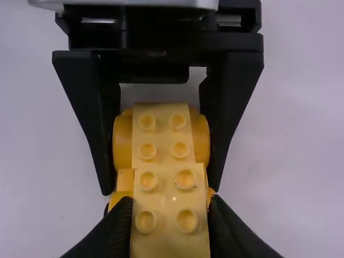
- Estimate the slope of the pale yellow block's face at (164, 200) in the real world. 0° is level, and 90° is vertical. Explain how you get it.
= Normal (right, down, forward): (0.03, -0.37, -0.93)
Up: (0.06, -0.49, -0.87)
Result: 8 deg
